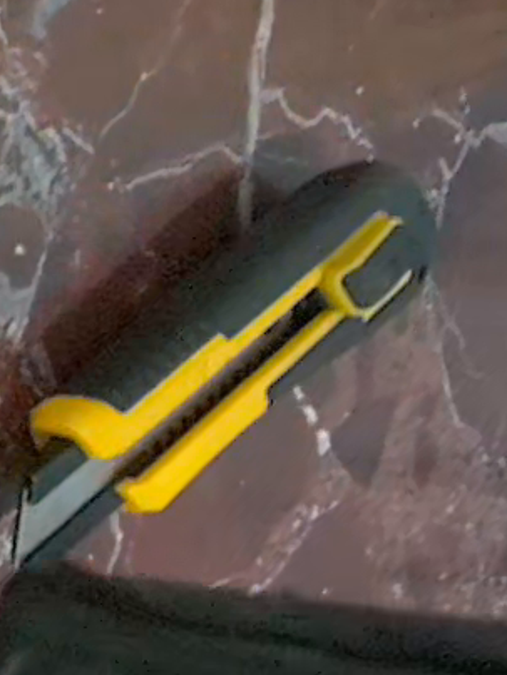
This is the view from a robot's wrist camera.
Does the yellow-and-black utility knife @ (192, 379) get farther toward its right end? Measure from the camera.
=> Yes
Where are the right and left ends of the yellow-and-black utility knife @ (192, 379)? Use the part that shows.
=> (417, 184) and (2, 545)
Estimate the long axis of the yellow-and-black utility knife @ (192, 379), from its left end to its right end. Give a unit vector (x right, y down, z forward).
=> (0.44, -0.47, 0.77)
